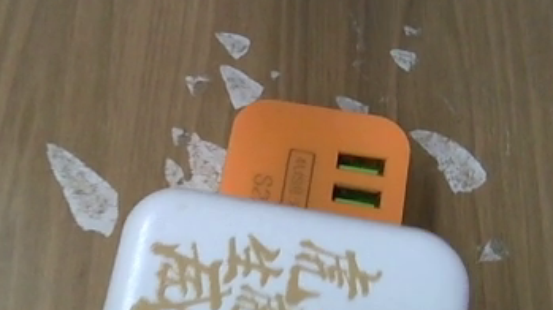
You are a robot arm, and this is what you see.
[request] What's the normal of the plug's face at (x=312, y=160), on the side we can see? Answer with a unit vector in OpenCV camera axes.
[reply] x=0.11, y=-0.40, z=-0.91
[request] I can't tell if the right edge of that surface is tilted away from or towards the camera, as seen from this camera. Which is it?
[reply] Away.
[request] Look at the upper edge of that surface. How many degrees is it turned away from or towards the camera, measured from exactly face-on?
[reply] Away by 23 degrees.
